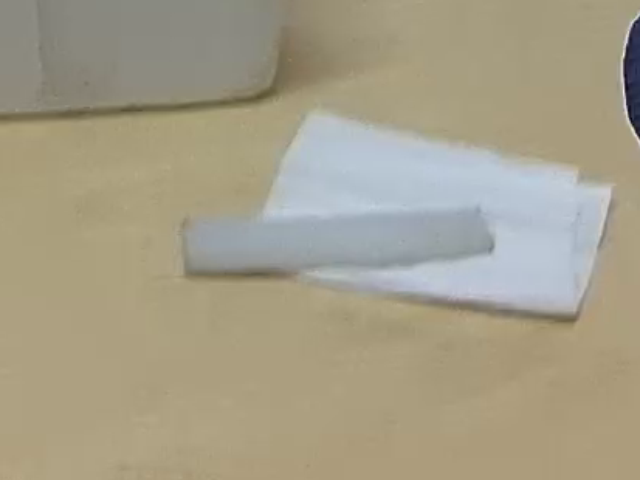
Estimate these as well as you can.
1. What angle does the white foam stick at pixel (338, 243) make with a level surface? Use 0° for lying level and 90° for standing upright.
1°
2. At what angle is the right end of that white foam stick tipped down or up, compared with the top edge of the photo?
up by 5°
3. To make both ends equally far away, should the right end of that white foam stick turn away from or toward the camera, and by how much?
turn it toward the camera by 10°
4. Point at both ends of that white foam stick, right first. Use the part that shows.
(492, 225) and (183, 251)
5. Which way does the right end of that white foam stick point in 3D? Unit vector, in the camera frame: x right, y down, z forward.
x=0.98, y=-0.07, z=0.16
